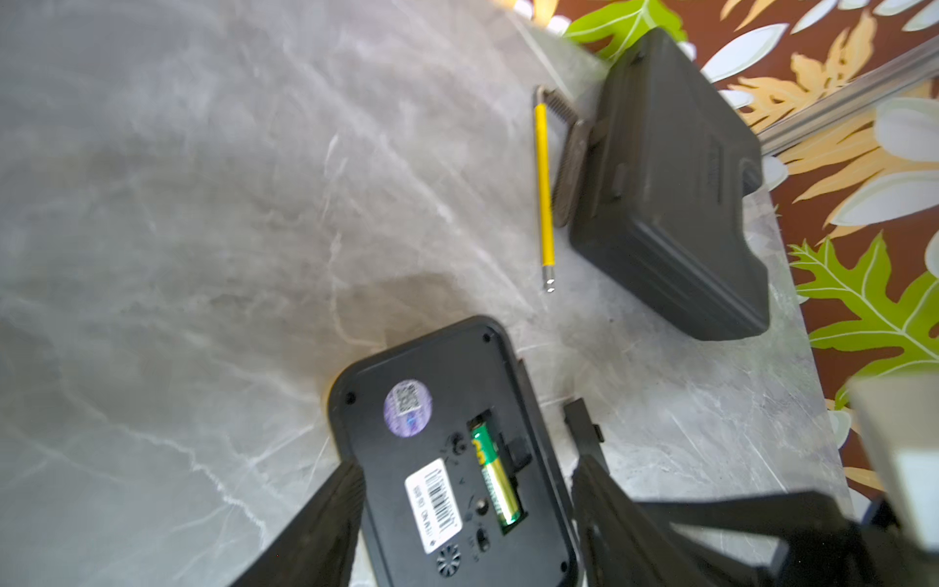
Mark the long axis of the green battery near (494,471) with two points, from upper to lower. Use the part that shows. (476,425) and (514,524)
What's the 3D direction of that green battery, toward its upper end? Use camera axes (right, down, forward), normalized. x=-0.38, y=-0.92, z=0.04
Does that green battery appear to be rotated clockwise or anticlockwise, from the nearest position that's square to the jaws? Anticlockwise.
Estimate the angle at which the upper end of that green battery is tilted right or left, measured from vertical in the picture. Left by 21 deg.
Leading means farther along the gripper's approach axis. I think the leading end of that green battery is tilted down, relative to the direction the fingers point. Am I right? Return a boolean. False
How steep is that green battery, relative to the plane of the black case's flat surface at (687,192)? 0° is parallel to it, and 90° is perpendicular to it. 0 deg.
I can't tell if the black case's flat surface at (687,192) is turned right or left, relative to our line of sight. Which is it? Right.
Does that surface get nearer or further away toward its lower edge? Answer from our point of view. Nearer.
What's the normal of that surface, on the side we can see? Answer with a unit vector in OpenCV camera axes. x=0.46, y=-0.22, z=-0.86
